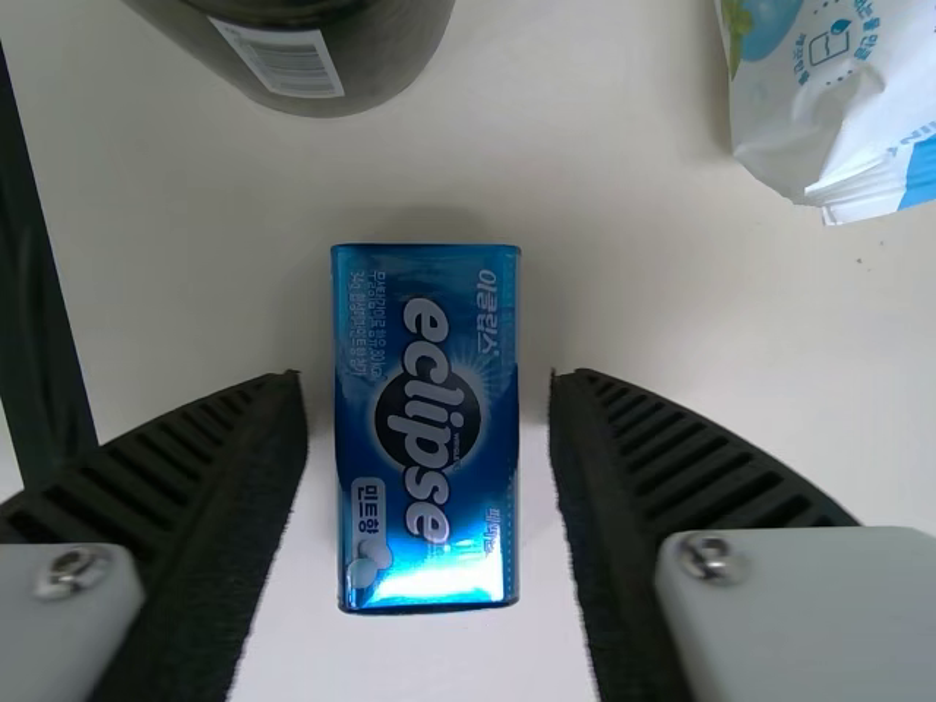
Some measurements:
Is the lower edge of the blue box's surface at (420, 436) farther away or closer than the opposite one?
farther away
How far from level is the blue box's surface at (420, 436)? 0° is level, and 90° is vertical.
0 degrees
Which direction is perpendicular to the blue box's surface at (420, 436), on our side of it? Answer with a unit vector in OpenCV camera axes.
(0.08, 0.09, -0.99)
